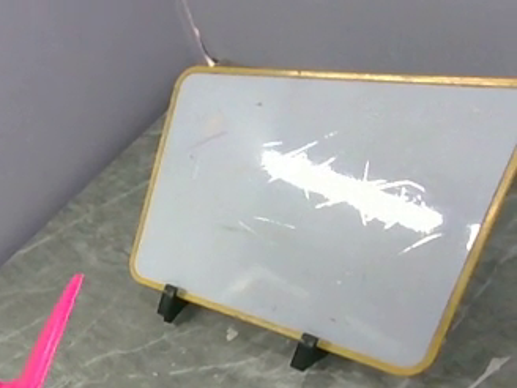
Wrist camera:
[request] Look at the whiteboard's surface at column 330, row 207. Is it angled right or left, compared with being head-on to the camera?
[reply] left
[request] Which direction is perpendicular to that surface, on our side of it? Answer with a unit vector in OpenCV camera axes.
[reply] (-0.47, -0.15, -0.87)
